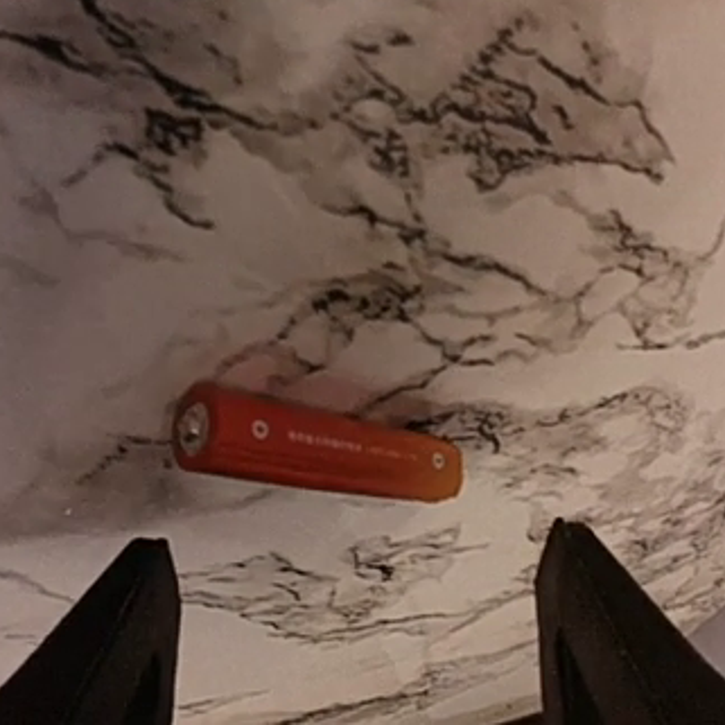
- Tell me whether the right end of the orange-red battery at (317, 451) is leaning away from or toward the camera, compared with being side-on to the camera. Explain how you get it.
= Ends: right (462, 477); left (173, 419)
Axis, left to right (right, down, forward): (0.74, 0.22, 0.64)
Result: away from the camera
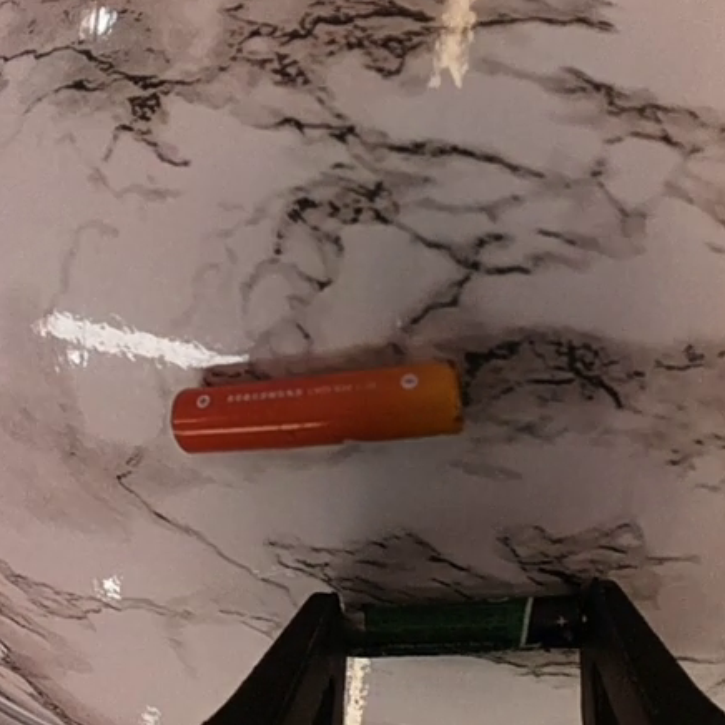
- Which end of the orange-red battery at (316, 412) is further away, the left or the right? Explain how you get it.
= Ends: right (460, 395); left (171, 425)
Axis, left to right (right, down, forward): (0.96, -0.12, -0.25)
Result: the left end
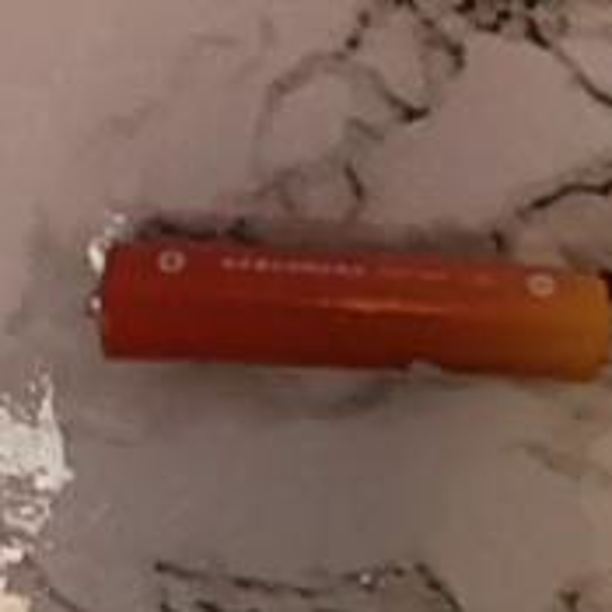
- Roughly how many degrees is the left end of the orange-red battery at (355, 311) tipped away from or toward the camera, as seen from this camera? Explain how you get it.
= Ends: left (99, 305); right (611, 324)
Axis, right to left (right, down, forward): (-1.00, -0.04, -0.02)
Result: toward the camera by 3°
